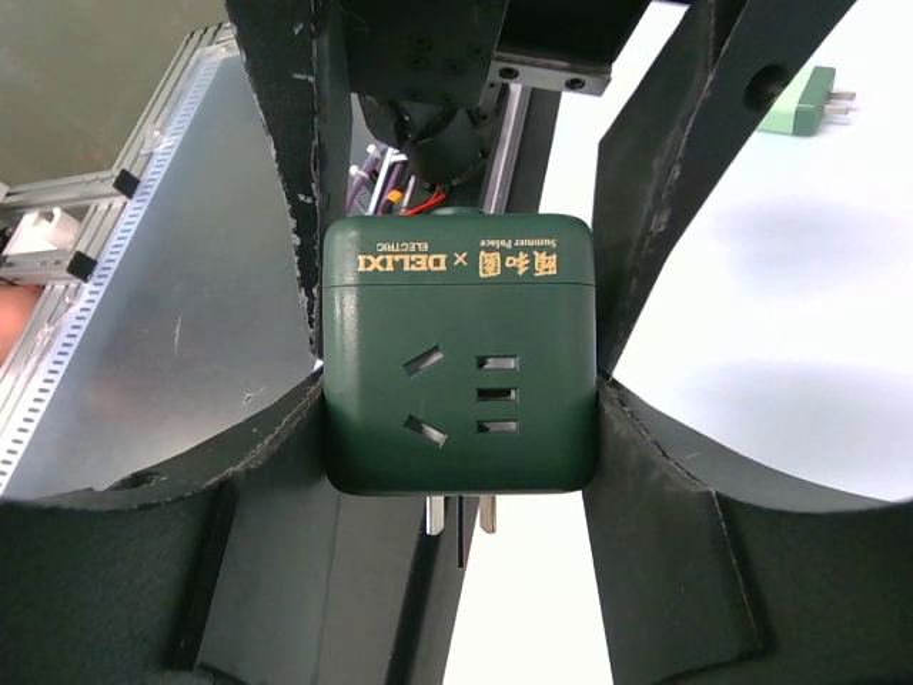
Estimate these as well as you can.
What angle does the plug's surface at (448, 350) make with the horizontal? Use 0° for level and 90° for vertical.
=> 36 degrees
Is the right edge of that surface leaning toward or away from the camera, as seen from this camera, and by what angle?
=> Toward the camera by 1 degree
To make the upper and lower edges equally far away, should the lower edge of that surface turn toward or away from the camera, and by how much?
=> Turn it away from the camera by 4 degrees
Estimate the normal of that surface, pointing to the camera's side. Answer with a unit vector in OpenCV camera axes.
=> (0.00, -0.07, -1.00)
